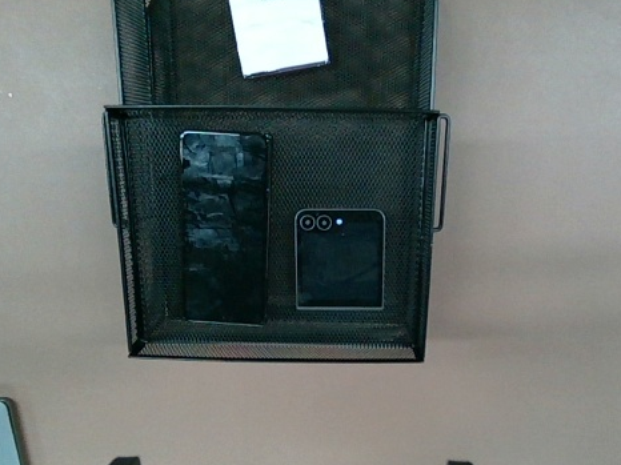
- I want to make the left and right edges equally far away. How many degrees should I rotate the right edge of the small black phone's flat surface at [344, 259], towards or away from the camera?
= 0 degrees
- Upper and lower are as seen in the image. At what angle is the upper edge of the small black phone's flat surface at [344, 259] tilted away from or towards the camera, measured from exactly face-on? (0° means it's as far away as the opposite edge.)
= Towards the camera by 11 degrees
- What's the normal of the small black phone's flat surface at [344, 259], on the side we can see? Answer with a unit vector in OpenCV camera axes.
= x=-0.06, y=0.13, z=-0.99
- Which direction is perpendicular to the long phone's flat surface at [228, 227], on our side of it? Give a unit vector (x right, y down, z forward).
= x=-0.08, y=0.16, z=-0.98
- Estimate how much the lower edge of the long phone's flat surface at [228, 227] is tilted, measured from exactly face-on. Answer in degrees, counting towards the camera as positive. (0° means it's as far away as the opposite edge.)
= -9
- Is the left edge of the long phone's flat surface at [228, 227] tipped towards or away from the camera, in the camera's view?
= Away from the camera
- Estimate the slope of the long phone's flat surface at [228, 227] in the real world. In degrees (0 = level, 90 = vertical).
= 2 degrees
